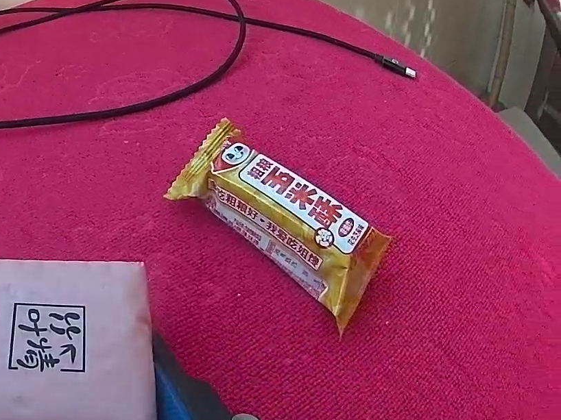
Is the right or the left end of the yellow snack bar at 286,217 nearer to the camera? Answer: right
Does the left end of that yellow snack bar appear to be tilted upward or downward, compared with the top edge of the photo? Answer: up
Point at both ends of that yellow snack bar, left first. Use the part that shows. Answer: 192,151 and 373,289
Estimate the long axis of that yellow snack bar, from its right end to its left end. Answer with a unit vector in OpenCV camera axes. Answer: x=-0.80, y=-0.55, z=0.24
